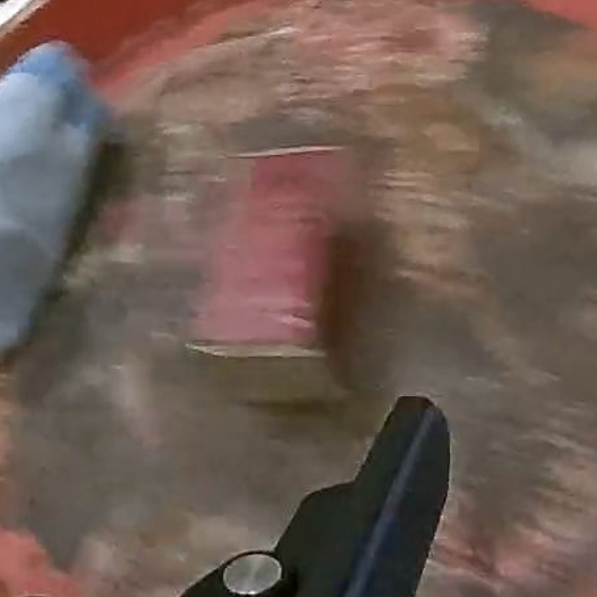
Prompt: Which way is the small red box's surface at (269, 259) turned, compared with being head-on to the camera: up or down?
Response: Up

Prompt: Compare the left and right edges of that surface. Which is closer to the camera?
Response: Right

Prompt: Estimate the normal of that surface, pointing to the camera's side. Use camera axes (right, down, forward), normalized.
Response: [-0.30, -0.52, -0.80]

